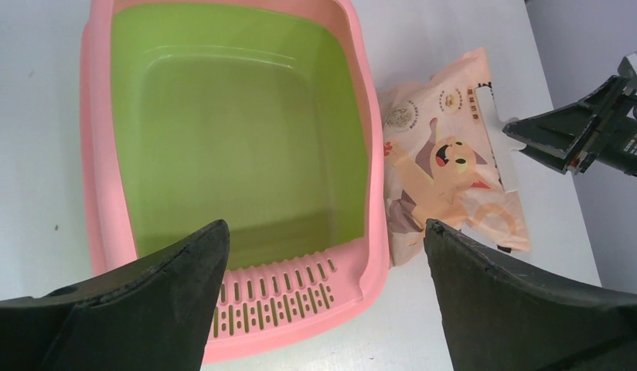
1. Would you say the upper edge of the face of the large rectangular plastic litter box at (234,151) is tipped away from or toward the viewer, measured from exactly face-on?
away from the viewer
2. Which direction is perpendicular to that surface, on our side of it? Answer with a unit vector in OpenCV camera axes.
(0.35, -0.20, -0.91)
